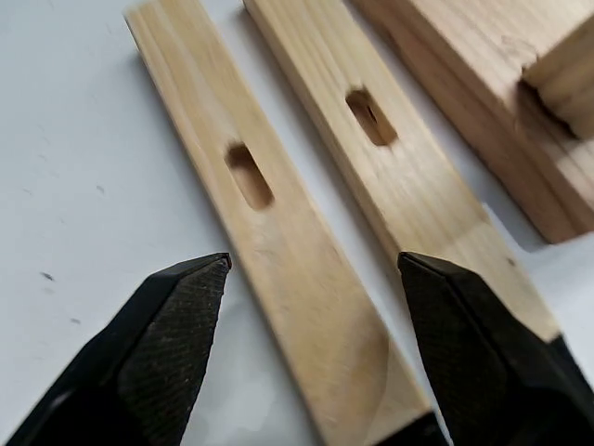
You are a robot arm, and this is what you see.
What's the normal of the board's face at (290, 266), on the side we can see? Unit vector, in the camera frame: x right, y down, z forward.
x=-0.04, y=-0.32, z=-0.95

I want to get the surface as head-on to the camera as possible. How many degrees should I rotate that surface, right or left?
turn it right by 4 degrees

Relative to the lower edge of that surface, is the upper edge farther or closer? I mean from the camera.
farther

